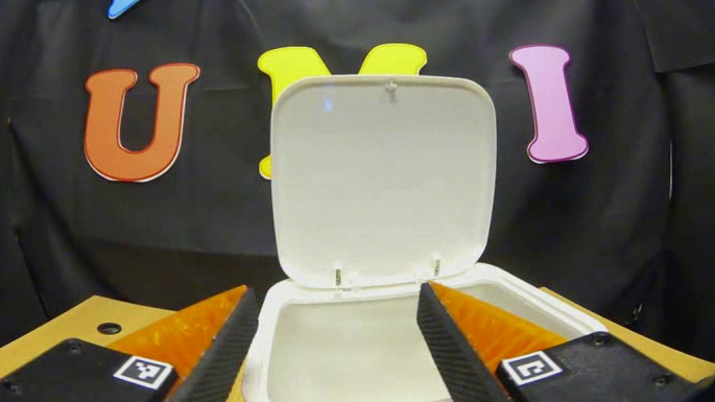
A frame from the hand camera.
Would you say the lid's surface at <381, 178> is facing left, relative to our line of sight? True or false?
False.
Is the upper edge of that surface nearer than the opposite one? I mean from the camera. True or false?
True.
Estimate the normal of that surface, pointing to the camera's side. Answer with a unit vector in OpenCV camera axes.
(0.13, 0.26, -0.96)
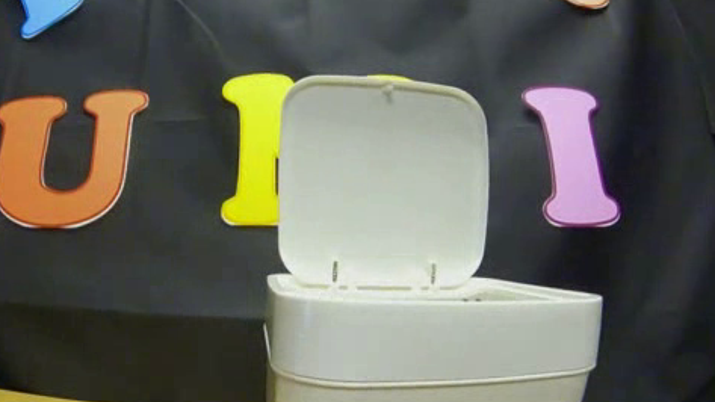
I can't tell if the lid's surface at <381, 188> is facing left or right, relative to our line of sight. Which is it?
Right.
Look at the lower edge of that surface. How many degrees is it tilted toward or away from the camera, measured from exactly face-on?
3° toward.
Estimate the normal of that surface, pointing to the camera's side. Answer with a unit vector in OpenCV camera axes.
(0.20, -0.02, -0.98)
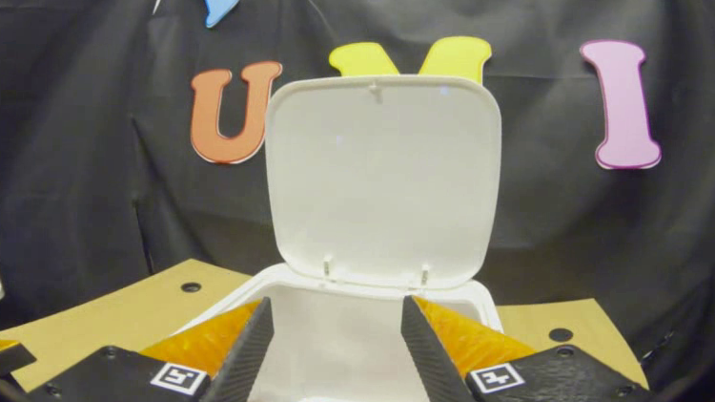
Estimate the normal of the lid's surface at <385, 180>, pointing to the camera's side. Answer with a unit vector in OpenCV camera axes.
(-0.25, 0.32, -0.91)
